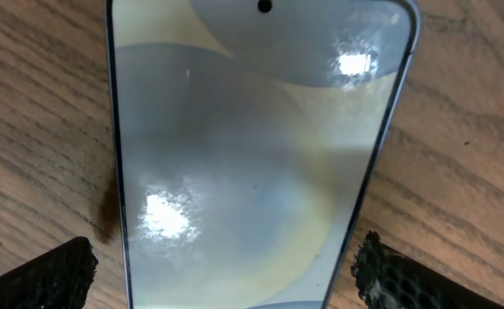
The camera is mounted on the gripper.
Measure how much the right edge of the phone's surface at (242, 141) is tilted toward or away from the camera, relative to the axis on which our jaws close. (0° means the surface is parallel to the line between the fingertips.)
away by 1 degree

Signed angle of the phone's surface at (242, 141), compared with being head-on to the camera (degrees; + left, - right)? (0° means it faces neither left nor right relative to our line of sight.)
-3

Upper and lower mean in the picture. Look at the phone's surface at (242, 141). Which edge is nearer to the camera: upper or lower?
upper

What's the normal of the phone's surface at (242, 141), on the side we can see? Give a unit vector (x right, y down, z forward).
x=0.09, y=0.40, z=-0.91

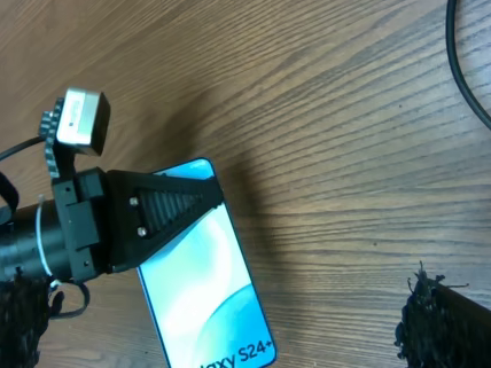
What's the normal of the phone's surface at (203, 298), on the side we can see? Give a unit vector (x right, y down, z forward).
x=0.12, y=-0.11, z=-0.99

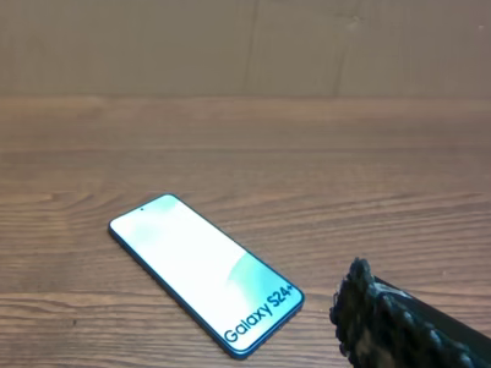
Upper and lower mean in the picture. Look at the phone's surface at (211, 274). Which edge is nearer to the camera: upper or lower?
lower

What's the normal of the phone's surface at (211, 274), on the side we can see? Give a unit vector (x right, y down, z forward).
x=0.13, y=-0.80, z=-0.59

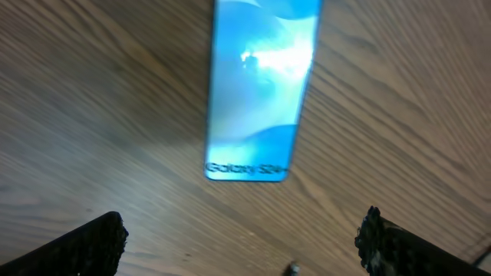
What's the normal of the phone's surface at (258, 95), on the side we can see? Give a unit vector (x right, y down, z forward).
x=0.12, y=0.40, z=-0.91

